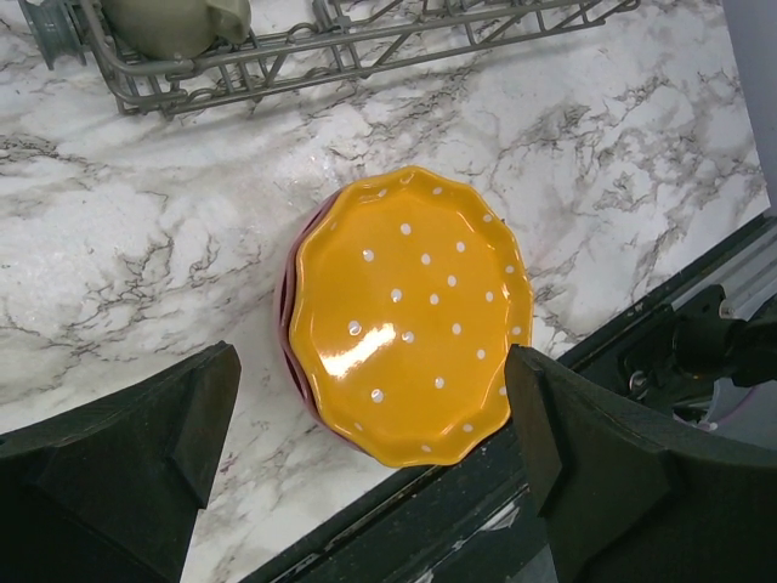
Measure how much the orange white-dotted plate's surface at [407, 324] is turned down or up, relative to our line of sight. 1° up
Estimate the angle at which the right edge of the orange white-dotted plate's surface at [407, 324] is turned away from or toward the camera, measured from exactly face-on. 35° away from the camera
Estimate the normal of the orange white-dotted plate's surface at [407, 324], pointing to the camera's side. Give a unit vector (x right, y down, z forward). x=0.54, y=-0.08, z=-0.84
